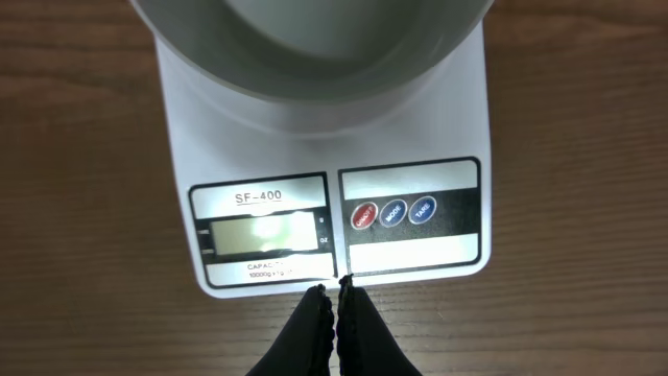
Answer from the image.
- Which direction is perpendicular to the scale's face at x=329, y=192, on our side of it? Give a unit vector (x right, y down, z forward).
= x=0.01, y=0.20, z=-0.98
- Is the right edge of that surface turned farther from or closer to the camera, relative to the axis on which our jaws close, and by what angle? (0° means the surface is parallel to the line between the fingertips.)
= farther from the camera by 1°
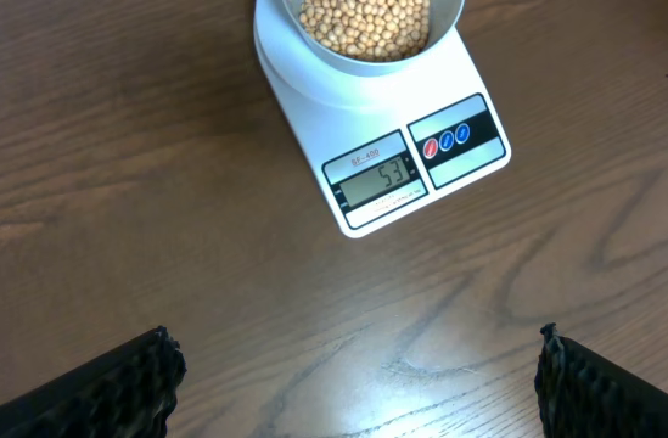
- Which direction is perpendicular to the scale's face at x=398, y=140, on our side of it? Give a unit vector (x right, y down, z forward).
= x=0.09, y=0.03, z=-1.00
